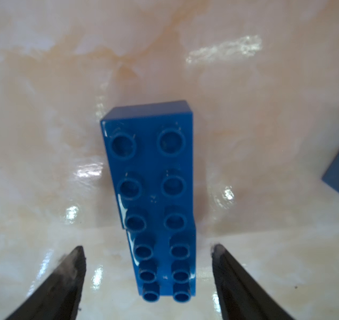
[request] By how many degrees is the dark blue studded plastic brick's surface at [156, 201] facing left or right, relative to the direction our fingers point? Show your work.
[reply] Normal (right, down, forward): [0.06, 0.43, -0.90]
Fingers: [-0.10, -0.47, 0.88]
Result: left by 3 degrees
